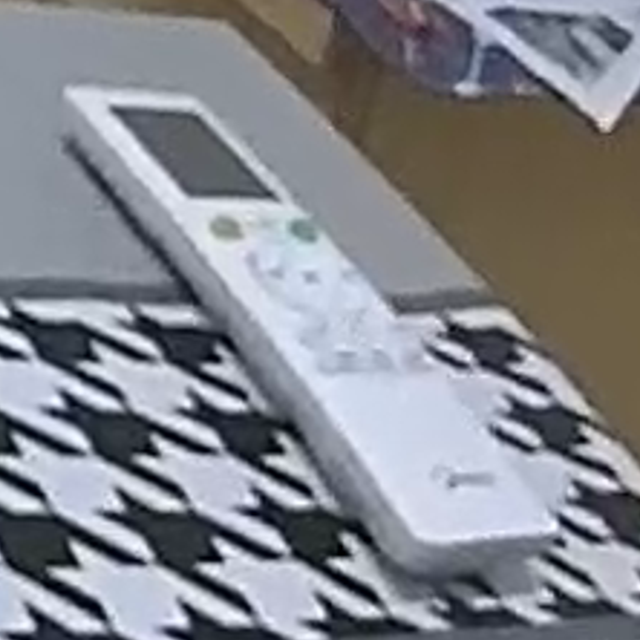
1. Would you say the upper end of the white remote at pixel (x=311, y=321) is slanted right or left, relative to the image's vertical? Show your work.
Ends: upper (x=90, y=67); lower (x=512, y=588)
Result: left
